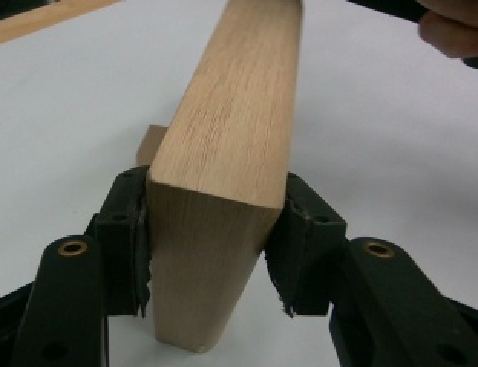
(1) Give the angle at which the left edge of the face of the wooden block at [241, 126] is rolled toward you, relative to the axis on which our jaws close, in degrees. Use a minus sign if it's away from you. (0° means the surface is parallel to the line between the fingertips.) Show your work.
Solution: Normal (right, down, forward): [0.19, -0.61, -0.77]
Line between the fingertips: [0.98, 0.00, 0.19]
Result: 3
